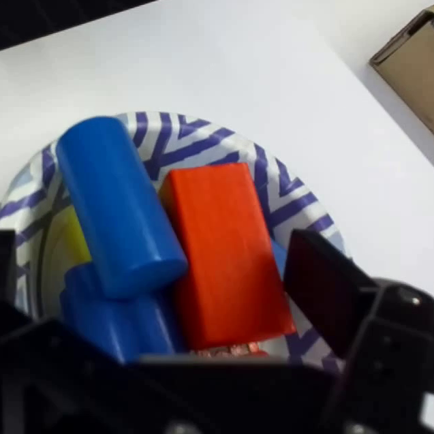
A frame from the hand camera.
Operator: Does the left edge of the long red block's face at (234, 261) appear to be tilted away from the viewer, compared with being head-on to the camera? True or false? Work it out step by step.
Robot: Normal (right, down, forward): (0.31, -0.41, -0.86)
Result: false
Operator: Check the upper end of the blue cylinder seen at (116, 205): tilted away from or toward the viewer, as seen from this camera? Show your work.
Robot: Ends: upper (84, 120); lower (149, 292)
Axis, lower to upper (right, down, forward): (-0.39, -0.85, 0.36)
Result: away
